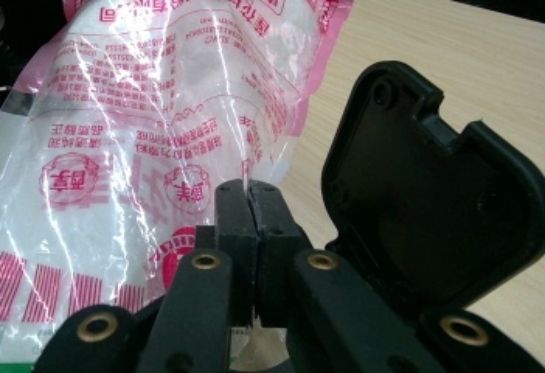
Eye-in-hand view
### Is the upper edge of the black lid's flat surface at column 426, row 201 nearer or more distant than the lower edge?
Nearer

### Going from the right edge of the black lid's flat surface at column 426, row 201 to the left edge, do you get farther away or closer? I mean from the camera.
Farther away

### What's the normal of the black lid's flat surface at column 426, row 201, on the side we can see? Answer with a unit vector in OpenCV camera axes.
[-0.92, 0.18, -0.34]

